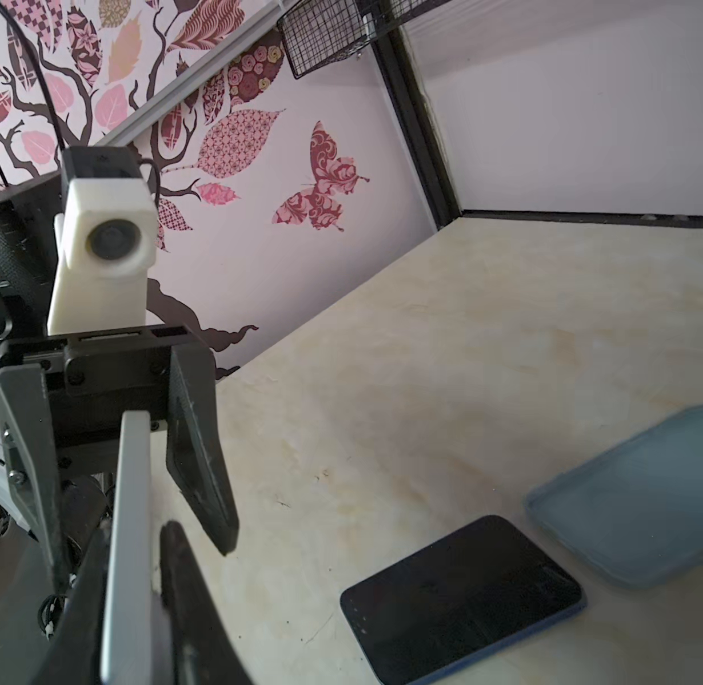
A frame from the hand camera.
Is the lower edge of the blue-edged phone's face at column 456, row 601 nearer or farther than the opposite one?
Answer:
Nearer
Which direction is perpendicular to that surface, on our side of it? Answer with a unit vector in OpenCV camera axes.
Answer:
x=-0.37, y=-0.76, z=-0.54
